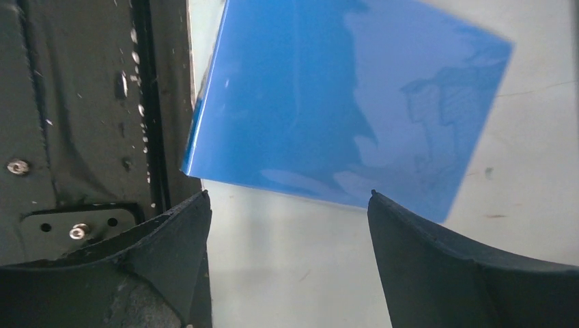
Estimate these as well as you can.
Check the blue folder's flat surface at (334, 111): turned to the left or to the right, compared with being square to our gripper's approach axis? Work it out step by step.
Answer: Normal (right, down, forward): x=0.29, y=0.20, z=-0.94
Fingers: x=0.00, y=-0.78, z=0.63
Result: to the right
